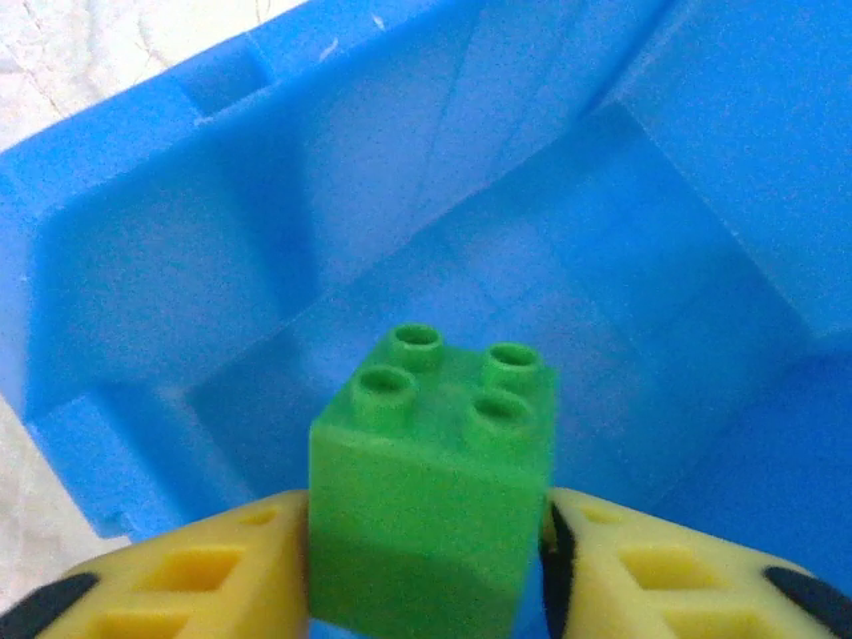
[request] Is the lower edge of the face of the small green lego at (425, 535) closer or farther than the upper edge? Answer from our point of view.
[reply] Farther.
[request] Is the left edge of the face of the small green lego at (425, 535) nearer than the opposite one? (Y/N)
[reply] N
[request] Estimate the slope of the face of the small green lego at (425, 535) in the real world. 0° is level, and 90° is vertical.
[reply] 36°.
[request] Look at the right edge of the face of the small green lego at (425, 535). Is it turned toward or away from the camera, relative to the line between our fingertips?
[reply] Toward the camera.
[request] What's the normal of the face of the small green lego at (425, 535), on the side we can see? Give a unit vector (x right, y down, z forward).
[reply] (-0.18, 0.29, -0.94)
